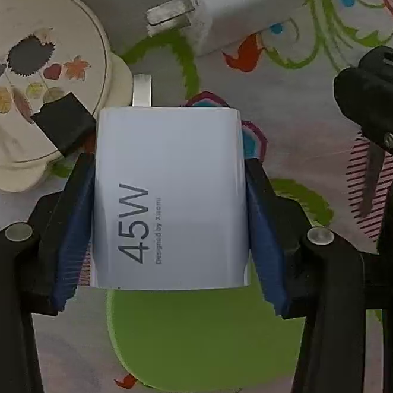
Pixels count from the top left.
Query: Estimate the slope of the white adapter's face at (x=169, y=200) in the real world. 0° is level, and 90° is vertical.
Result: 12 deg
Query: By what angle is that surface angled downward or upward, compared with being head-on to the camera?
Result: Upward by 6 deg
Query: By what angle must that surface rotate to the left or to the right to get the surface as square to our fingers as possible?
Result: Turn it to the right by 2 deg
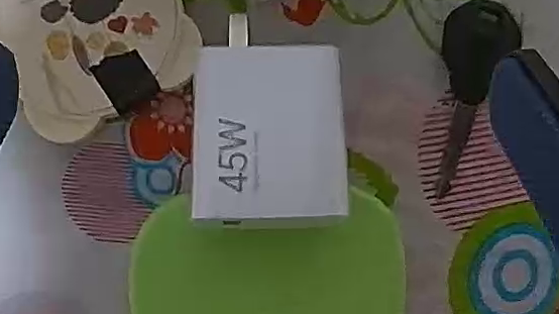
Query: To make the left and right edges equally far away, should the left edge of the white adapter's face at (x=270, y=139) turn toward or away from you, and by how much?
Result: Turn it away from me by 4 deg
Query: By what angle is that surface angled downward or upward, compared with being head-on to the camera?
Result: Upward by 13 deg
